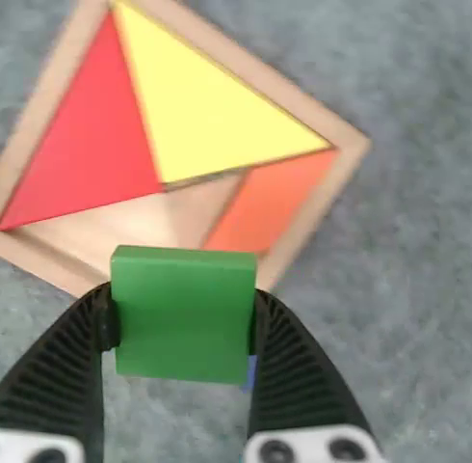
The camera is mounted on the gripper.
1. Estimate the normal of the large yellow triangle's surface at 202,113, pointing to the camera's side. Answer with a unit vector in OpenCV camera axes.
x=0.17, y=0.27, z=-0.95
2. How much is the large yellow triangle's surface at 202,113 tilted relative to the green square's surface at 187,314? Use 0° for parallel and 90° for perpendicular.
10°
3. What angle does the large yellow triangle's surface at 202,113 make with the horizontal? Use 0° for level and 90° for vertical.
1°
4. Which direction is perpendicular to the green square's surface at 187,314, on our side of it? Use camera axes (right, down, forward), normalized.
x=0.01, y=0.35, z=-0.94
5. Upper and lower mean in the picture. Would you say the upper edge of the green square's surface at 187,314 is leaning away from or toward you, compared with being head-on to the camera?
Toward
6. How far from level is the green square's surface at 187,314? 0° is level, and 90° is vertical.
10°
